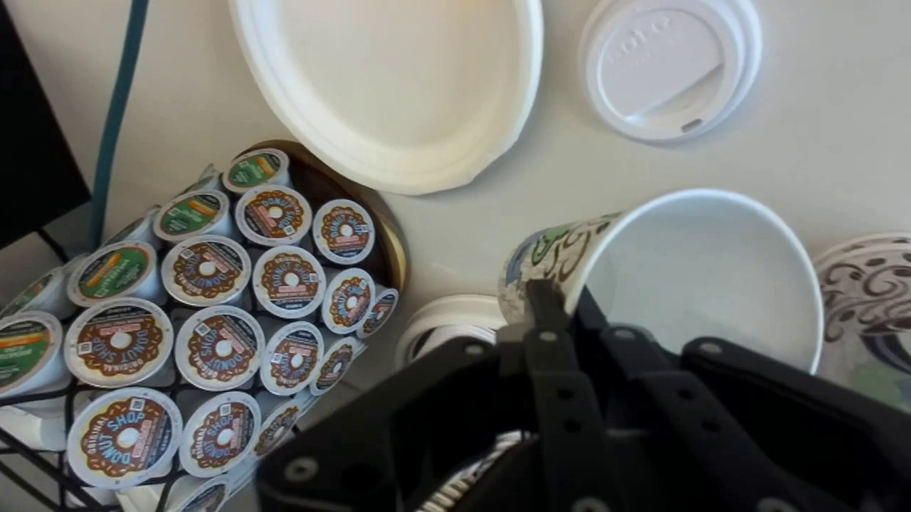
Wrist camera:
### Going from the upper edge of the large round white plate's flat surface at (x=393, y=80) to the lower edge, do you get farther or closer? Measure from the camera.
farther

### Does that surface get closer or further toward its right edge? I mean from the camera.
closer

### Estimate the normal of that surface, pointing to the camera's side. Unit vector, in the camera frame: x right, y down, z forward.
x=-0.43, y=0.56, z=-0.71

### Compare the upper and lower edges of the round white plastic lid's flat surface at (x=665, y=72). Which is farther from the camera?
lower

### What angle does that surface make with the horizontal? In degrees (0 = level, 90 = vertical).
2 degrees

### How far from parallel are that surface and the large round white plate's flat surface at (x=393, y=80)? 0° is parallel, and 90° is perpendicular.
4 degrees

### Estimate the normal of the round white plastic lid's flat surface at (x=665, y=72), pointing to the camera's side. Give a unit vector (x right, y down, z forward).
x=-0.40, y=0.61, z=-0.68

